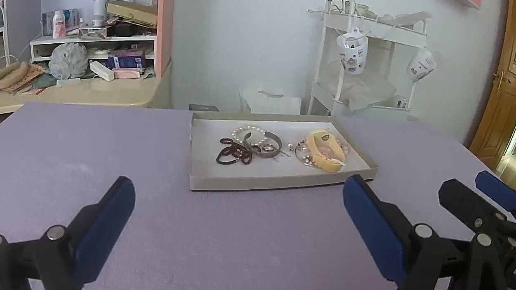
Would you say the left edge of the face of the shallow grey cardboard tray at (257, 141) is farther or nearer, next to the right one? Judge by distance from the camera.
Nearer.
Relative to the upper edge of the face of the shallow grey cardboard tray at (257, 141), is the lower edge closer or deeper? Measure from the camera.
Closer.
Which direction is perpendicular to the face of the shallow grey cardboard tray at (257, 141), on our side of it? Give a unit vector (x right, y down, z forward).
(0.14, -0.81, -0.57)
